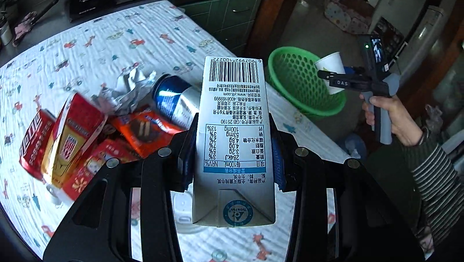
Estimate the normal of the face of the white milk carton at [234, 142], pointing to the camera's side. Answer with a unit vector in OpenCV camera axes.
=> [0.06, -0.30, -0.95]
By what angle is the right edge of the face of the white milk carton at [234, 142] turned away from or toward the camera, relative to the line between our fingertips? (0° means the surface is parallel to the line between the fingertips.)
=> 3 degrees away from the camera
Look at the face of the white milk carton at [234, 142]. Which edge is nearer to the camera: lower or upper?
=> the lower edge
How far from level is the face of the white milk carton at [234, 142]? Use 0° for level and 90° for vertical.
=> 14 degrees
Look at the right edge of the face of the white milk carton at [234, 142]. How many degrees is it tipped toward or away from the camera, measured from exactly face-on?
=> 4 degrees away from the camera
